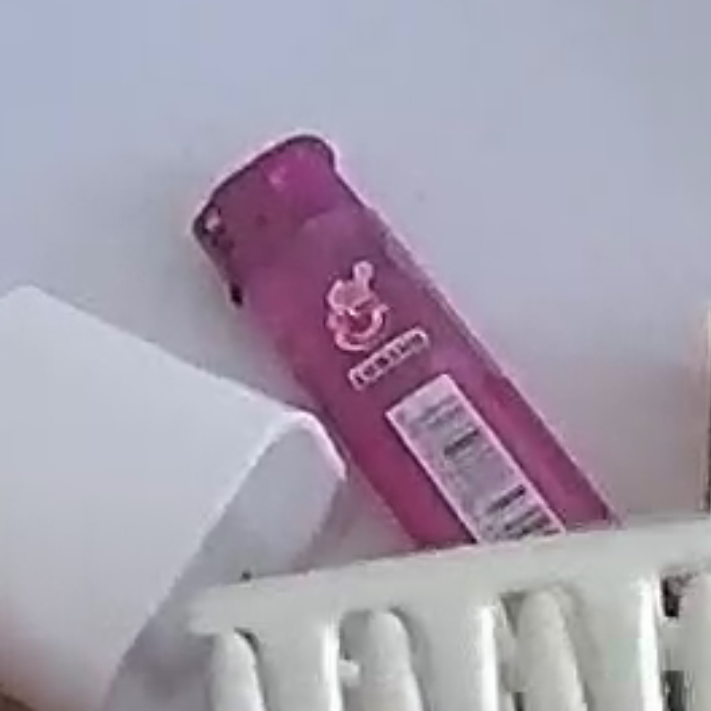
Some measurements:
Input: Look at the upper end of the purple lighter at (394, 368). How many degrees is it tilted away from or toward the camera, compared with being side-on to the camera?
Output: away from the camera by 31 degrees
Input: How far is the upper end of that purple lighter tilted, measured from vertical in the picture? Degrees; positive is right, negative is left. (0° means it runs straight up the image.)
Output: -38
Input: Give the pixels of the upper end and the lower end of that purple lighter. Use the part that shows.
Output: (236, 167) and (552, 569)
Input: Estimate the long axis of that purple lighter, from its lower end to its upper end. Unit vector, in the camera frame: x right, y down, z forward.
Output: x=-0.52, y=-0.68, z=0.52
